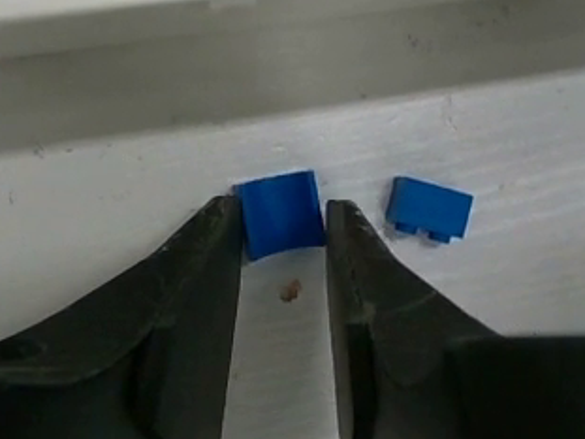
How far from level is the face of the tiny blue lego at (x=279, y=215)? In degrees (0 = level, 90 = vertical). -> 4°
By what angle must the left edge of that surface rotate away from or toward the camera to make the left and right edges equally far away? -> Turn it away from the camera by 7°
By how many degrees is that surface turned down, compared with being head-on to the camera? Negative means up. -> -1
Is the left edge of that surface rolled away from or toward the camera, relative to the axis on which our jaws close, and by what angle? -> Toward by 10°
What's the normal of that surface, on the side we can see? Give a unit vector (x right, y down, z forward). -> x=0.13, y=-0.01, z=-0.99
